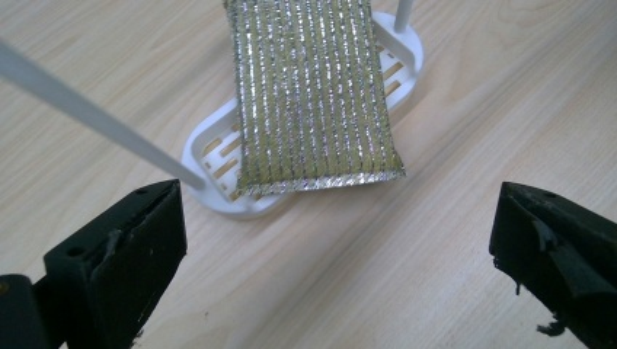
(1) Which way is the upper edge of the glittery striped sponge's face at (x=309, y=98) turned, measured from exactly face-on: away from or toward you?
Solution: Away
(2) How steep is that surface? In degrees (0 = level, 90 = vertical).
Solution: 8°
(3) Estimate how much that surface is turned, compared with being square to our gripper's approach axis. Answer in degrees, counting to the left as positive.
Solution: -1
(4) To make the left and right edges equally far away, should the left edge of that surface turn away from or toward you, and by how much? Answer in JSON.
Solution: {"turn": "away", "degrees": 1}
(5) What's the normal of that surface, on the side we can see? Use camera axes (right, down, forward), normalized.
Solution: x=0.02, y=-0.18, z=-0.98
